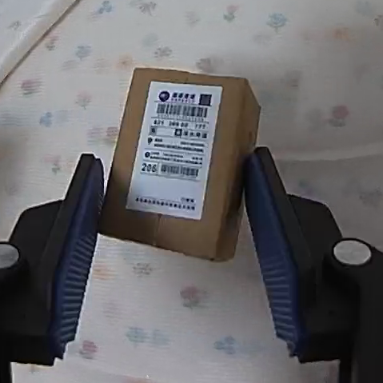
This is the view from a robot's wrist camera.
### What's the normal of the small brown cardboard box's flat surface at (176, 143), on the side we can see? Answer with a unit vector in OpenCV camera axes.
(-0.34, -0.22, -0.92)

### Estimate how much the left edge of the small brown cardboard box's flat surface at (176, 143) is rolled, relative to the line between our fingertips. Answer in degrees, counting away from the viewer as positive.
22

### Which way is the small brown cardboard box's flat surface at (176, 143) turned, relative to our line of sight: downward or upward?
up

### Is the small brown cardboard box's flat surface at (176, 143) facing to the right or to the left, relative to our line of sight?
left

